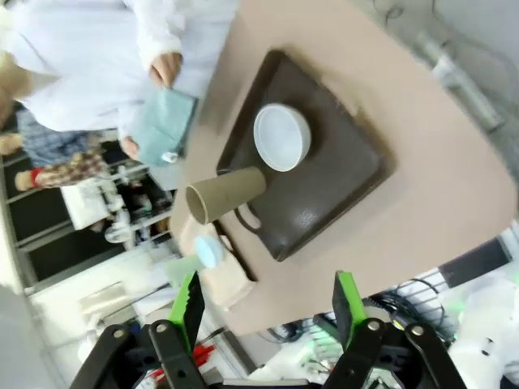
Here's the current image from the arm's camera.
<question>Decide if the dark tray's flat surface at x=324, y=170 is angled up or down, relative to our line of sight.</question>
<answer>Down</answer>
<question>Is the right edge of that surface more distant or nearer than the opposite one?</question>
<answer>Nearer</answer>
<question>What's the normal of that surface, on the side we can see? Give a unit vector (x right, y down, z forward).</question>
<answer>(-0.74, 0.35, -0.58)</answer>
